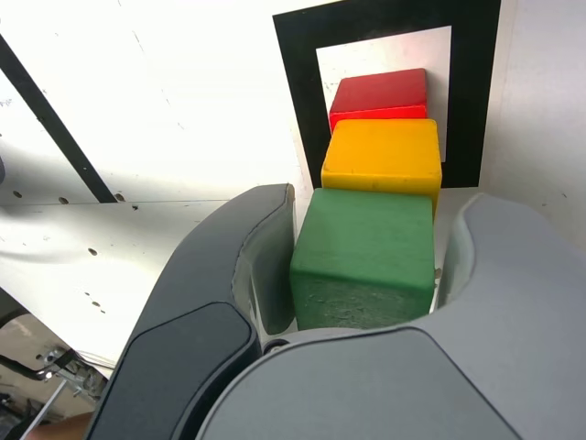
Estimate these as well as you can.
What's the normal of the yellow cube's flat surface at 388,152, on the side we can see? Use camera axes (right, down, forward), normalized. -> [-0.15, -0.73, -0.67]
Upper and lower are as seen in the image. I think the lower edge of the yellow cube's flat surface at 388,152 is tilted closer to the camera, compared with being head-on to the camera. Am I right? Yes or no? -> yes
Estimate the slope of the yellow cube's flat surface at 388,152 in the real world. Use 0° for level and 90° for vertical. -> 88°
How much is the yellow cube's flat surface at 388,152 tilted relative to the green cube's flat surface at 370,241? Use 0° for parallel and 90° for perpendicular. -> 3°
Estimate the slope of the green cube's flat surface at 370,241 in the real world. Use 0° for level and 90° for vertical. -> 85°
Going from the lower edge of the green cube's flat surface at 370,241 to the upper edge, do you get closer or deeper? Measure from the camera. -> deeper
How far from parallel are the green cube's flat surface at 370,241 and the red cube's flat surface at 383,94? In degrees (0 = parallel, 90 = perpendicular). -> 7°
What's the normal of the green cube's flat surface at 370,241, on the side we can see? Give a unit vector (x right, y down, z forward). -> [-0.16, -0.69, -0.71]
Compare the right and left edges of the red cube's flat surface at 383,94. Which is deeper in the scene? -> left
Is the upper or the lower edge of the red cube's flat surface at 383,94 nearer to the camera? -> lower
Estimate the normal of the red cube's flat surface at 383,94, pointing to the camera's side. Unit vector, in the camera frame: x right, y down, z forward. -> [-0.22, -0.74, -0.63]
